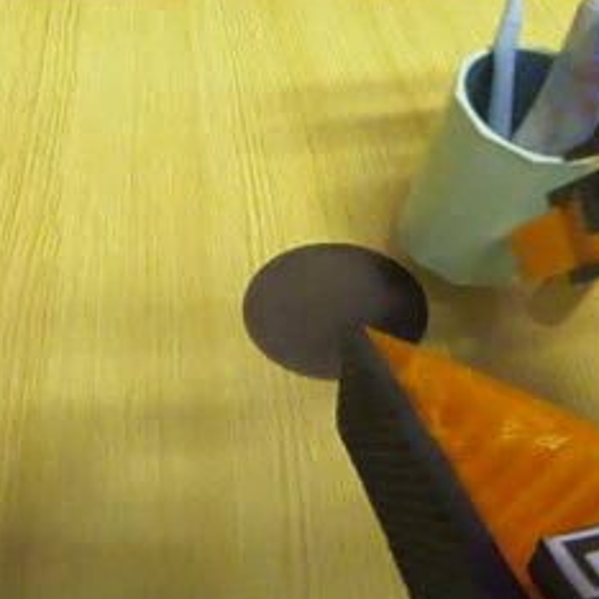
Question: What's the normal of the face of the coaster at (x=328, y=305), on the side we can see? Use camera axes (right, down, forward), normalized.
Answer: x=0.13, y=-0.55, z=-0.83

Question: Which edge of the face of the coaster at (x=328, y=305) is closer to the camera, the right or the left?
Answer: left

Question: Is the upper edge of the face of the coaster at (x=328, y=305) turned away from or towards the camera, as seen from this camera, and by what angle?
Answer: away by 33°

